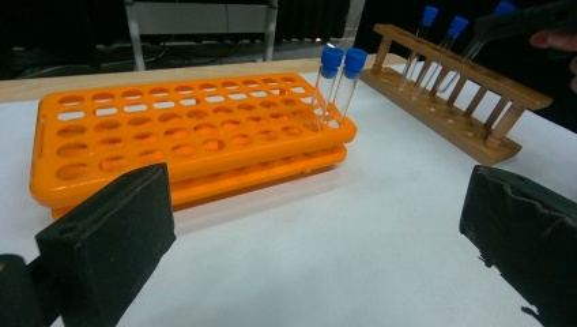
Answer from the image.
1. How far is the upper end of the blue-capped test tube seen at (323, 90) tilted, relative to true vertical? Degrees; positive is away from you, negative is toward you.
-3
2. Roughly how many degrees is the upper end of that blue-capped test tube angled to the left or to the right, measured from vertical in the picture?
right by 13 degrees
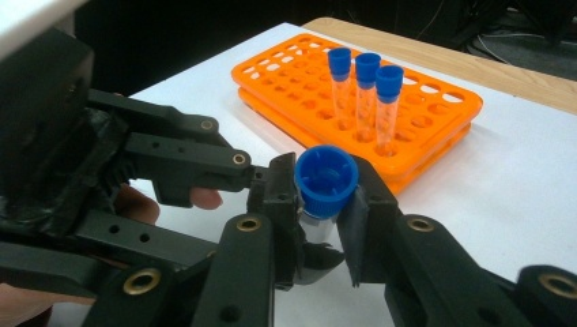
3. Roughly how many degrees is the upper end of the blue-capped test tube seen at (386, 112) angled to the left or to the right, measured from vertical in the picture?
right by 4 degrees
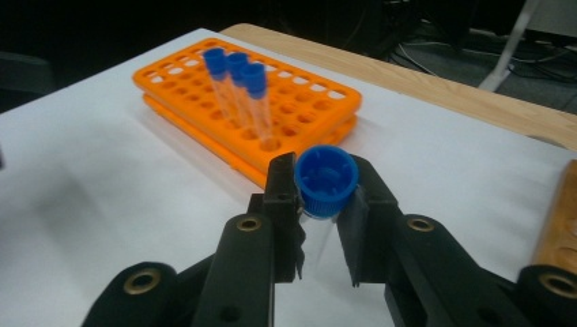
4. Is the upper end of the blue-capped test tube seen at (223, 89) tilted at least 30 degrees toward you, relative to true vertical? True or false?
false
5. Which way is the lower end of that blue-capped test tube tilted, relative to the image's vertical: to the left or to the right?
right
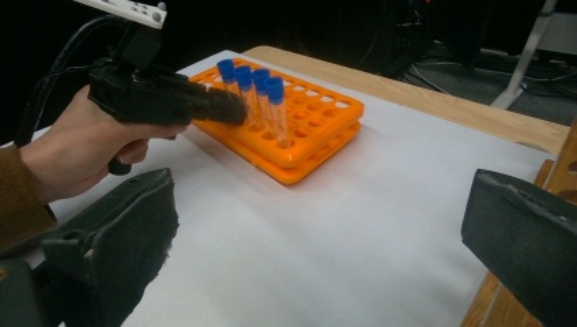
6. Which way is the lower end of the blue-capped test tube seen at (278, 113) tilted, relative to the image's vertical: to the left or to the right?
right
